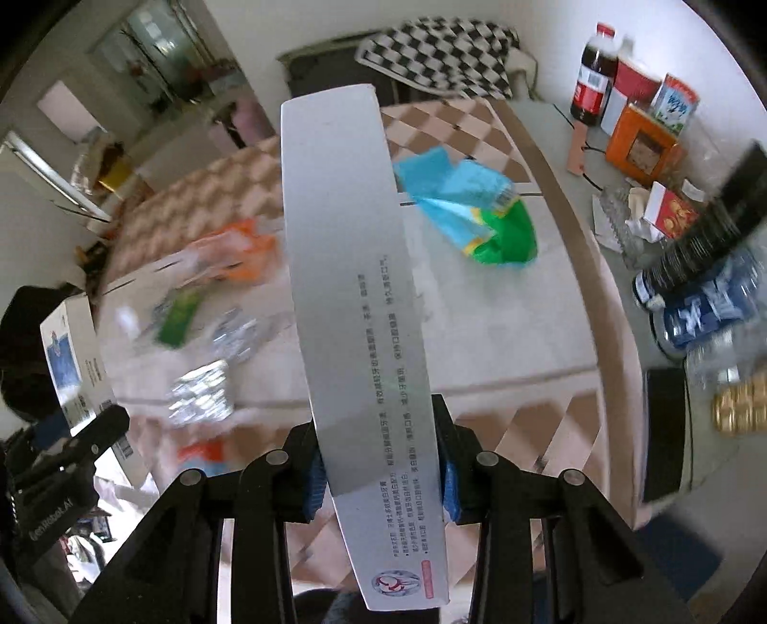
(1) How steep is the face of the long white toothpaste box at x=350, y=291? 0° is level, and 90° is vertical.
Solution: 22°.
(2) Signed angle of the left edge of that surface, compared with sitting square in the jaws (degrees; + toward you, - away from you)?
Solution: 0
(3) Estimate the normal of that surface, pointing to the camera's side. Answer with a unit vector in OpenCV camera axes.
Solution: (0.00, -0.03, -1.00)
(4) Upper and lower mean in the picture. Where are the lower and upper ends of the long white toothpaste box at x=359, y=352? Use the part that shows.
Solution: x=409, y=612 and x=325, y=88
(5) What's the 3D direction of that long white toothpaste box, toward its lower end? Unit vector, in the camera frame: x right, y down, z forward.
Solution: (0.15, 0.99, -0.05)
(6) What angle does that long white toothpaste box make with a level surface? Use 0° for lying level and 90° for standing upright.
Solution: 20°.
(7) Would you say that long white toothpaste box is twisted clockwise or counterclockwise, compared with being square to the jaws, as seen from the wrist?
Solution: Counterclockwise.
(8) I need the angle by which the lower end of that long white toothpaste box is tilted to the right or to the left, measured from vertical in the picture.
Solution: 9° to the right.
